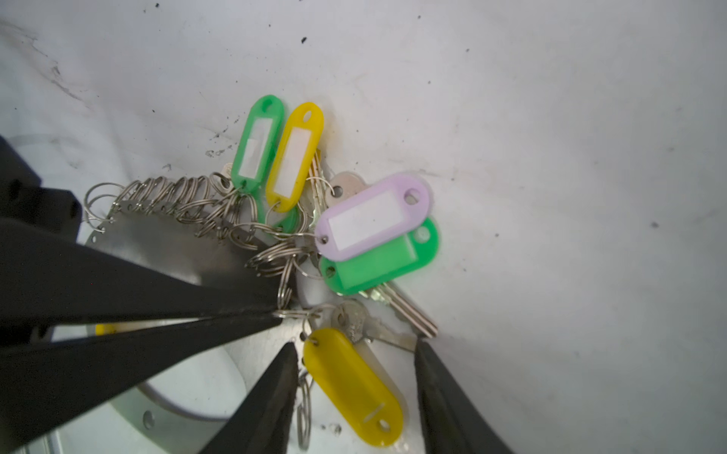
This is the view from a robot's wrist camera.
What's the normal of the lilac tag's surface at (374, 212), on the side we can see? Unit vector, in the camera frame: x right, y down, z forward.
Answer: (-0.23, -0.27, -0.93)
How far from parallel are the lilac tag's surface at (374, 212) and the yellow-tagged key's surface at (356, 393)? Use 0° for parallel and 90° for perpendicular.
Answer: 13 degrees
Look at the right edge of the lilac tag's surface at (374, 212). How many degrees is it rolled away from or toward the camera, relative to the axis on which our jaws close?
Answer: Toward the camera by 16 degrees
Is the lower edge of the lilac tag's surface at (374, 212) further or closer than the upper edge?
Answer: Closer
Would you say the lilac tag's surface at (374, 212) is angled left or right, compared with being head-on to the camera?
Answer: Left
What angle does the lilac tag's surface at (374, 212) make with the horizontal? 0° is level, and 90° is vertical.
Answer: 13 degrees
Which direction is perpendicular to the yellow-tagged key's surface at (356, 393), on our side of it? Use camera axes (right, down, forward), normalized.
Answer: (-0.23, -0.05, -0.97)
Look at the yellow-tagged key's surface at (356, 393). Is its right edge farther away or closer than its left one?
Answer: Closer
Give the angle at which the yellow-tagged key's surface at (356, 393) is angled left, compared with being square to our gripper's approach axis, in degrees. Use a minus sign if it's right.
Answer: 19
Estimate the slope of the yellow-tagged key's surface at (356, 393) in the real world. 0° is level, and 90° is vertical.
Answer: 4 degrees
